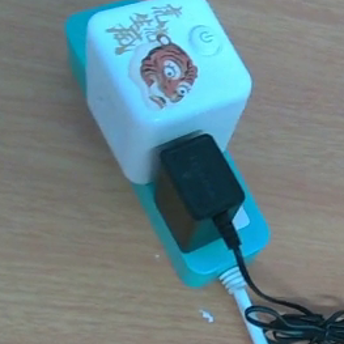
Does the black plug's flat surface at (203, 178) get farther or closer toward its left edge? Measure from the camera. closer
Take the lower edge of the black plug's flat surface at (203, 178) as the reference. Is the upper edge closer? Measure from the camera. no
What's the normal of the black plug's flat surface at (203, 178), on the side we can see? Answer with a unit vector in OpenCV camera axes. x=0.08, y=-0.42, z=-0.90
